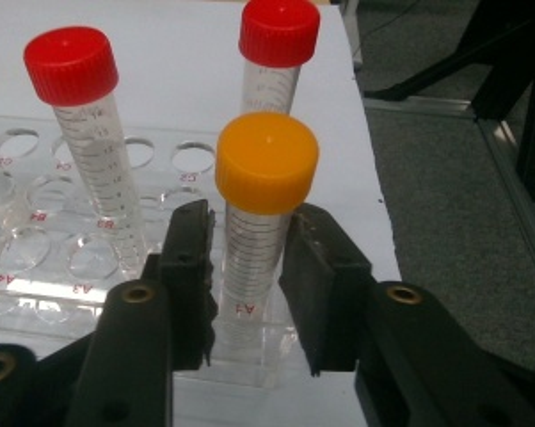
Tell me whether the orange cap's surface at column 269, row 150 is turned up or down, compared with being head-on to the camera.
Up
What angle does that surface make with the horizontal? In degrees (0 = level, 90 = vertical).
7 deg
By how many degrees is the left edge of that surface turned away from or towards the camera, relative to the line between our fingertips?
Towards the camera by 3 deg
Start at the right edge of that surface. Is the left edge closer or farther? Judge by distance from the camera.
Closer
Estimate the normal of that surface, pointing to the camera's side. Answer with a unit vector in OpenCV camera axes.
[0.18, -0.53, -0.83]
